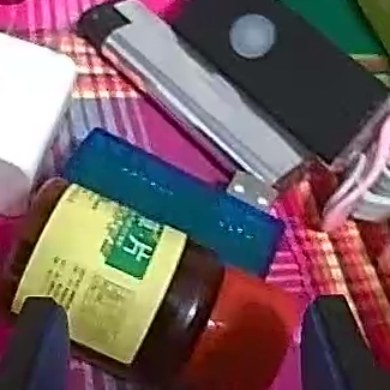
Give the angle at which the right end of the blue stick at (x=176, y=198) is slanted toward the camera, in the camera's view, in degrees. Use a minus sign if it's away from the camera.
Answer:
5
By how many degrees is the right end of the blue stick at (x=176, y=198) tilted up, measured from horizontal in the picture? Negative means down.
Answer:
-28
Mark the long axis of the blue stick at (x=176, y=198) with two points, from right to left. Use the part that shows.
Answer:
(x=278, y=253) and (x=74, y=143)
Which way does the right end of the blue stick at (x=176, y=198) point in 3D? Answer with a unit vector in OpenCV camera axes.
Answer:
(0.88, 0.47, -0.06)
